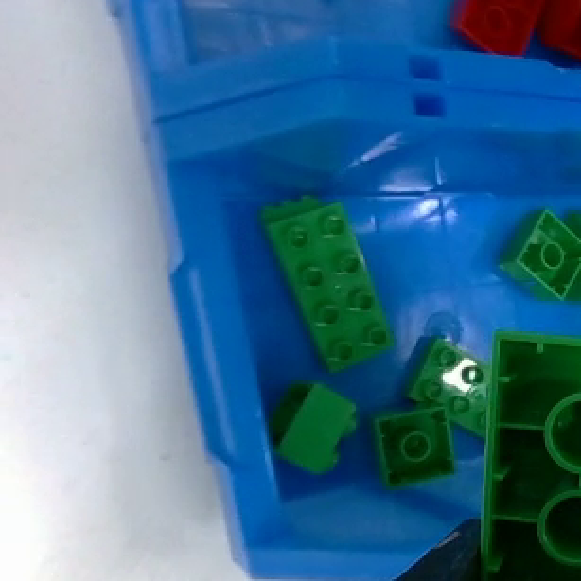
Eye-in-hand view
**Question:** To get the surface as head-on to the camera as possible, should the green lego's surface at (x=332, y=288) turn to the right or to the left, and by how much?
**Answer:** turn it 17° left

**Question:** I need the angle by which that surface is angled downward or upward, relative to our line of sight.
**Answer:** 1° up

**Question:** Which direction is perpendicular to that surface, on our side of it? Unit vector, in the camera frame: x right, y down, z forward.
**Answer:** (0.25, -0.02, -0.97)

